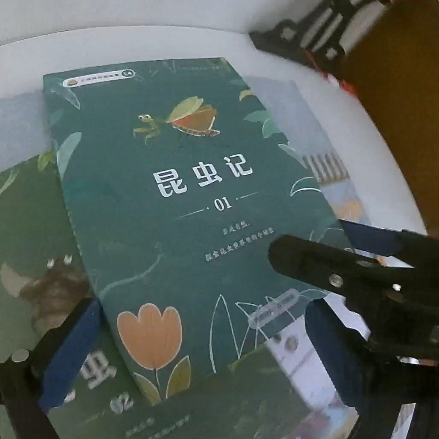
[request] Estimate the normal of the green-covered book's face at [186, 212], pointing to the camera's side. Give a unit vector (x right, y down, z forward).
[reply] [0.34, -0.38, -0.86]
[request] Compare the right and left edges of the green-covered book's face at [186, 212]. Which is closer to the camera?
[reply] left
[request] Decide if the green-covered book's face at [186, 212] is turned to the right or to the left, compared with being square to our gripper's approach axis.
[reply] right
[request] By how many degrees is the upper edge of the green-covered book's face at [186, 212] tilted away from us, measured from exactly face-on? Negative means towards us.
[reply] 25
